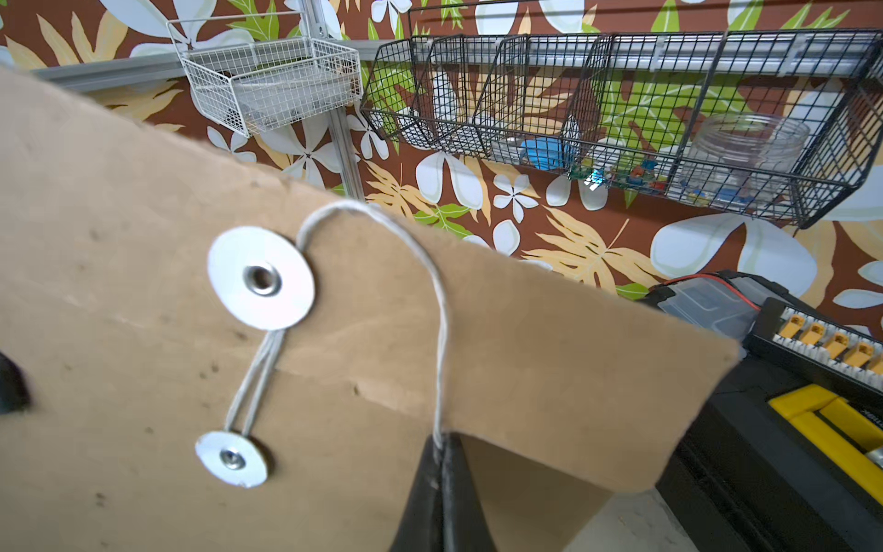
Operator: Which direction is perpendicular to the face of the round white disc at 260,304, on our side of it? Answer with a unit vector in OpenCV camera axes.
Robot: [-0.11, 0.38, -0.92]
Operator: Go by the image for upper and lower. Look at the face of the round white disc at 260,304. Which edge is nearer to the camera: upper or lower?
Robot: Upper
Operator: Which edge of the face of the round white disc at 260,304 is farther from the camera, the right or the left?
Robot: Left
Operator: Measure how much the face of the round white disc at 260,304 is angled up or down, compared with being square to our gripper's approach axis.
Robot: 4 degrees up
